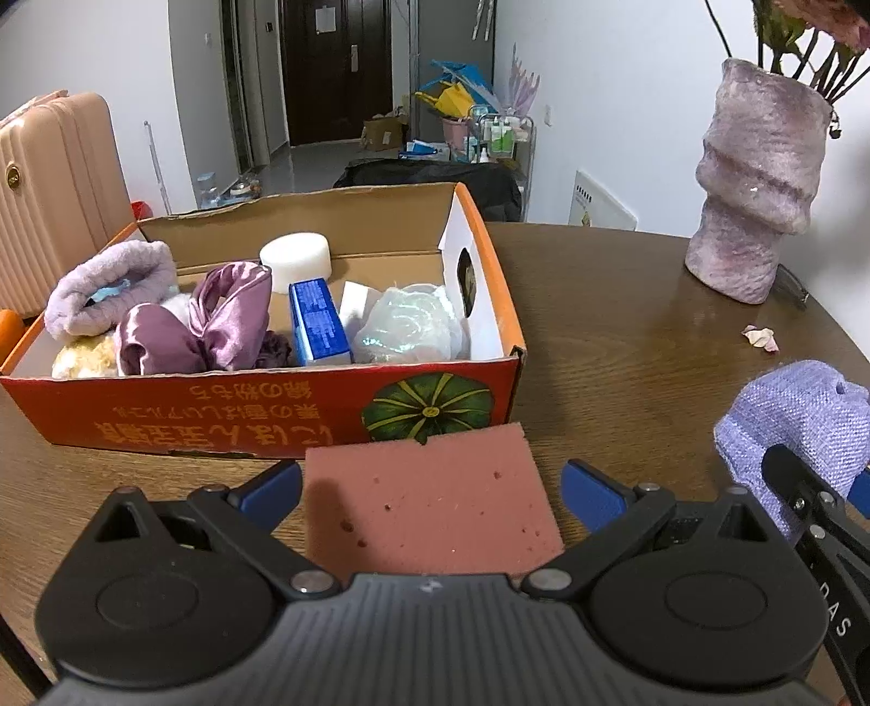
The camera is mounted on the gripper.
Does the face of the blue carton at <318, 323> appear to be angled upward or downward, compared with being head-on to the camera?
upward
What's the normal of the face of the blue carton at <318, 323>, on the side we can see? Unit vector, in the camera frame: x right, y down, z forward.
(0.07, -0.77, -0.64)
